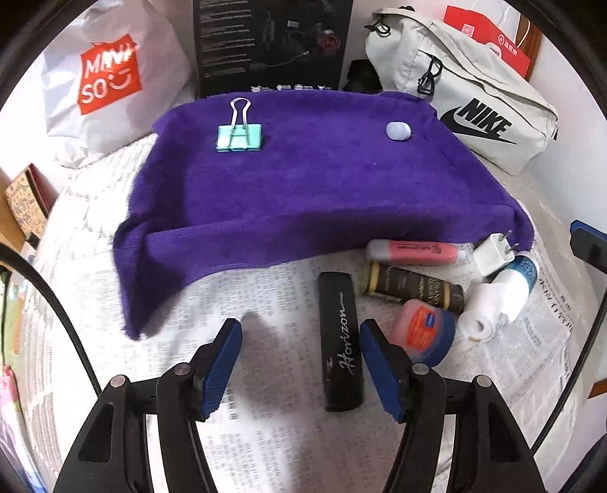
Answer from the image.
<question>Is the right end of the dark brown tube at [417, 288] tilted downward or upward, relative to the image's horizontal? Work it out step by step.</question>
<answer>Ends: right [465, 300]; left [367, 275]
Result: down</answer>
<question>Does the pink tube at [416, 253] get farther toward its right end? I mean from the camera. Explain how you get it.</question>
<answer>Ends: right [466, 256]; left [366, 252]
Axis, left to right (right, down, forward): [0.99, 0.02, 0.11]
Result: yes</answer>
